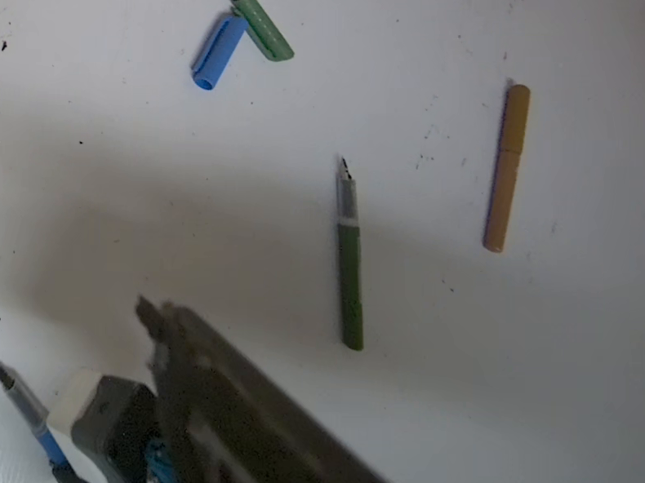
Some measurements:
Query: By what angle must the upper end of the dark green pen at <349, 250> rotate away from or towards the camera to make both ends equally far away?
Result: turn it away from the camera by 4°
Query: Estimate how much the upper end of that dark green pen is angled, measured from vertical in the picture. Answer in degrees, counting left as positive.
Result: 2
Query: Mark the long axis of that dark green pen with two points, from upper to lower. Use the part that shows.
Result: <345, 158> and <353, 349>
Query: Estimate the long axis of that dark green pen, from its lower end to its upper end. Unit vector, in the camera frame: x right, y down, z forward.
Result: (0.06, -1.00, -0.06)
